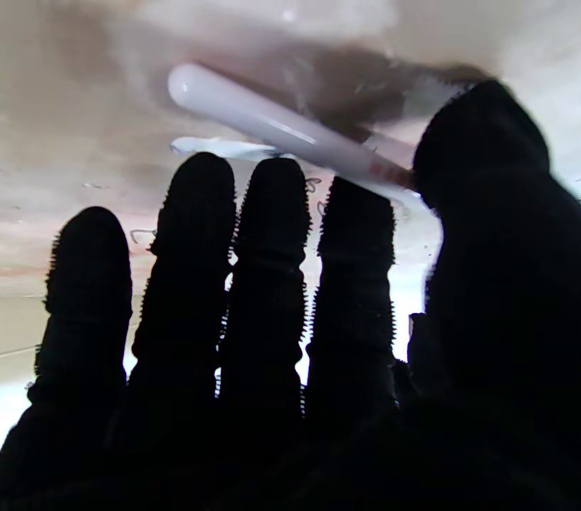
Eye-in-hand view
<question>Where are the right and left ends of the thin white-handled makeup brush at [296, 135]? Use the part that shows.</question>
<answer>[420, 197] and [170, 73]</answer>
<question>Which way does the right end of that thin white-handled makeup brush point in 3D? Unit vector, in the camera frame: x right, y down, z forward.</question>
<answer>x=0.81, y=0.27, z=0.52</answer>
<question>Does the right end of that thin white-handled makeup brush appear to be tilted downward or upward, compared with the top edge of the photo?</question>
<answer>down</answer>
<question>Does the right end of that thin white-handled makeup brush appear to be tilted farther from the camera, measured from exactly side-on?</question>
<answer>yes</answer>
